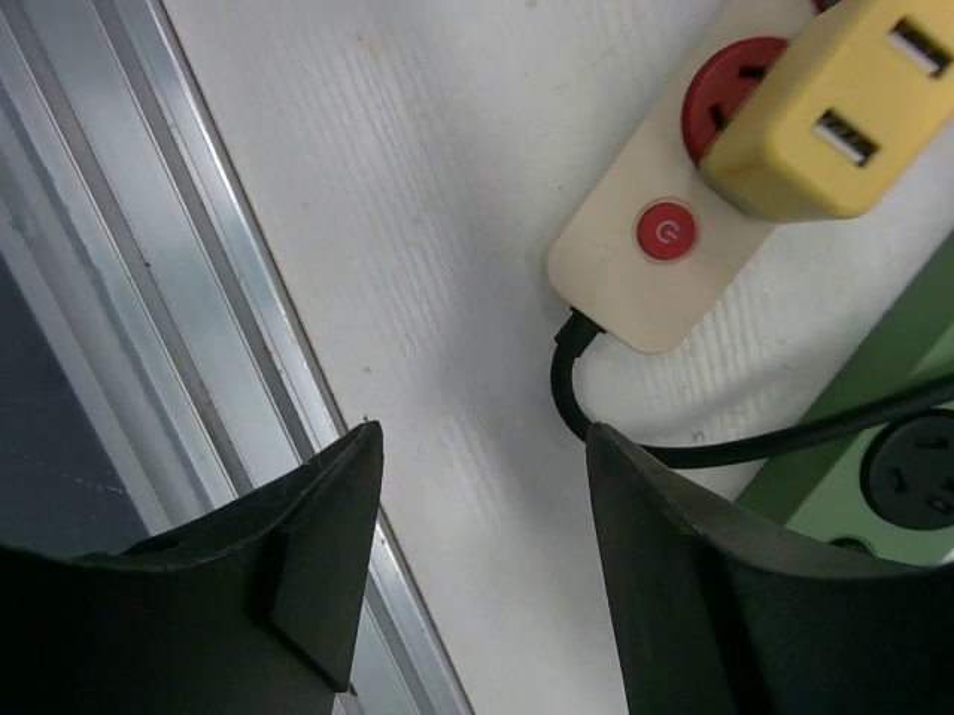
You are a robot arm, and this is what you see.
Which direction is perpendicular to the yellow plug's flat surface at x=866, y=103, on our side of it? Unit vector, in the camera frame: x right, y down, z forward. (-0.12, 0.20, -0.97)
